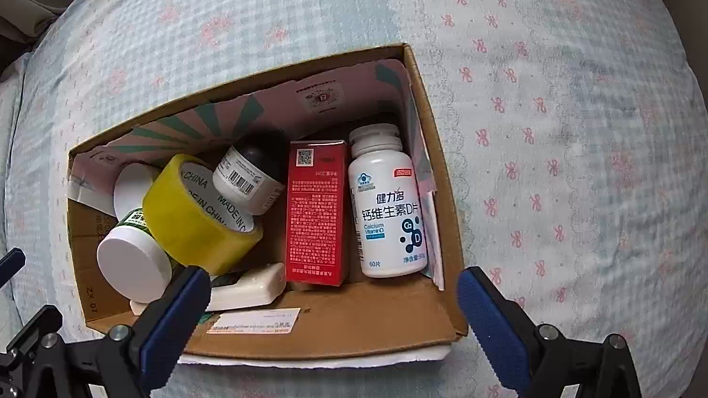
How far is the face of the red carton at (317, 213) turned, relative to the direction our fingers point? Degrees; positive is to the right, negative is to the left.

-12

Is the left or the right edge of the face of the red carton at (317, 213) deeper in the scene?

left

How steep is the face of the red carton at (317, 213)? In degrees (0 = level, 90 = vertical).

2°

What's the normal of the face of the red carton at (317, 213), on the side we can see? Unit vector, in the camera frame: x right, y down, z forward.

x=-0.12, y=-0.01, z=-0.99

